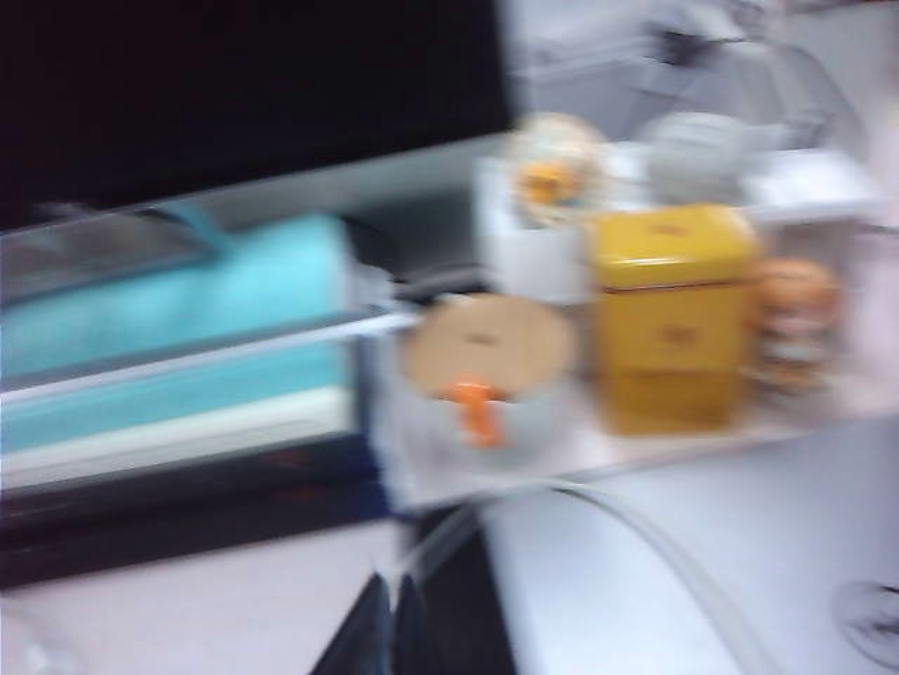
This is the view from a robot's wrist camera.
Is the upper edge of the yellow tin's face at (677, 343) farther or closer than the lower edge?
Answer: closer
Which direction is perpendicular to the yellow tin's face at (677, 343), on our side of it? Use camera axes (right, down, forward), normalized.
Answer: x=-0.10, y=0.60, z=-0.79
